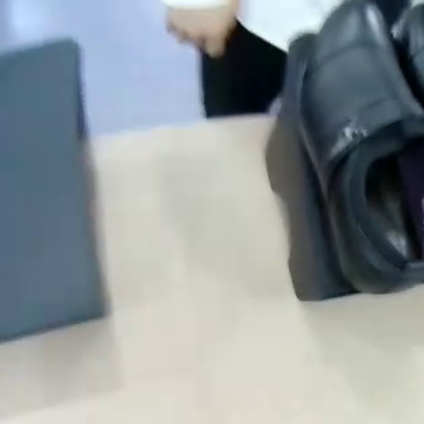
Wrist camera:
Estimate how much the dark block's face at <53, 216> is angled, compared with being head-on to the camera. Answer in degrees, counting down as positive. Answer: -10
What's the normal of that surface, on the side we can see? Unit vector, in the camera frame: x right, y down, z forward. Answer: [0.10, -0.18, -0.98]
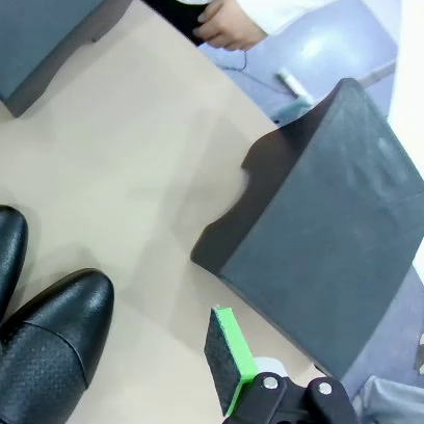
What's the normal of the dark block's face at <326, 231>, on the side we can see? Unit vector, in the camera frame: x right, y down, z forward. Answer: [0.38, 0.06, -0.92]
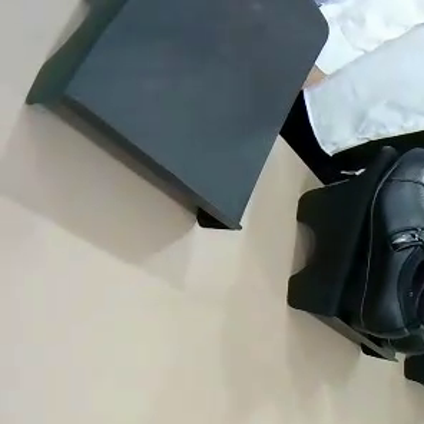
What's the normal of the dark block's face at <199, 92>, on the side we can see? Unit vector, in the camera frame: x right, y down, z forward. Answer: [0.69, 0.04, -0.72]
